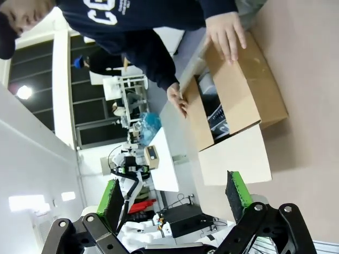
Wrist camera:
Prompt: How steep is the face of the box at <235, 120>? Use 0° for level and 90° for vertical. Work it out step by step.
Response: Normal (right, down, forward): (-0.94, 0.12, -0.32)
Up: (-0.94, 0.17, -0.29)
Result: 3°

